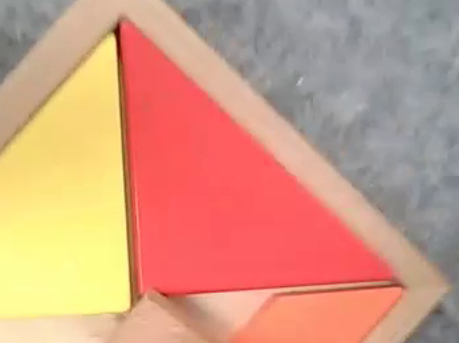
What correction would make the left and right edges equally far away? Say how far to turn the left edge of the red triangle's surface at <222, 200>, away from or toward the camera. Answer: Turn it away from the camera by 10°
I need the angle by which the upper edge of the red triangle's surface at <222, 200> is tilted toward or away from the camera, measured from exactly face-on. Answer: Away by 2°
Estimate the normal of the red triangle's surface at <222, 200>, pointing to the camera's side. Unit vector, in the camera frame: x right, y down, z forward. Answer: x=0.19, y=-0.08, z=-0.98
